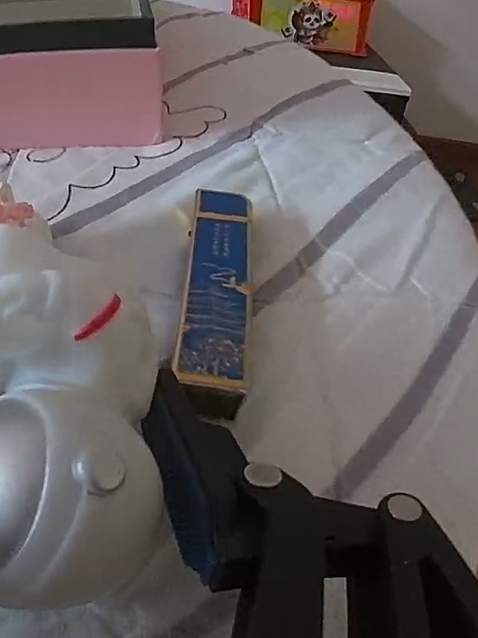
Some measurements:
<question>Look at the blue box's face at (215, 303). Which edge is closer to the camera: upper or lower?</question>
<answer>The lower edge.</answer>
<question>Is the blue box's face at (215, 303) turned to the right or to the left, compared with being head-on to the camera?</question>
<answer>To the right.</answer>
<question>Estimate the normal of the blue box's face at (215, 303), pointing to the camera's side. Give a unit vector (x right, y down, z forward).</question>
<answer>x=0.16, y=-0.61, z=-0.77</answer>
